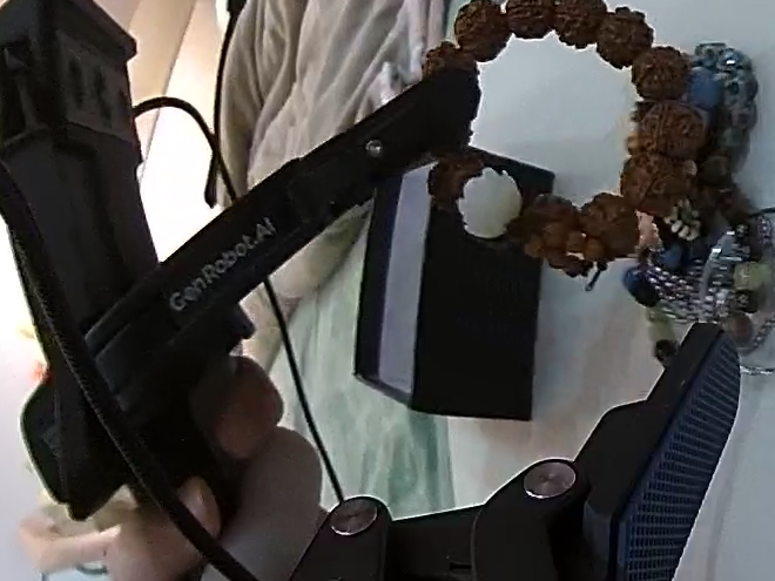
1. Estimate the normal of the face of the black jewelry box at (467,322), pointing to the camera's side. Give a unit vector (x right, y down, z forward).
(0.29, 0.01, -0.96)
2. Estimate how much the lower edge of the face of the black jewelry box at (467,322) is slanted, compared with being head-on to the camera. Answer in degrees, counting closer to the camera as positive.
-2
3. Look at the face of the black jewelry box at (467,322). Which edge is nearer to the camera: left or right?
left
